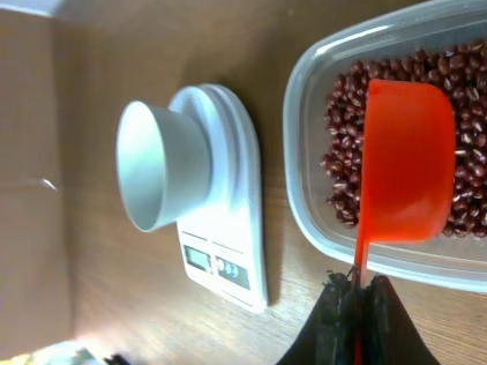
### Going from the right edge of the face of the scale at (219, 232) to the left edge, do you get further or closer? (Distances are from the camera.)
Further.

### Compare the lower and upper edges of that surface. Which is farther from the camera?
The lower edge.

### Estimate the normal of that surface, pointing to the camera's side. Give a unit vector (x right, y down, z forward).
(-0.84, 0.22, -0.50)

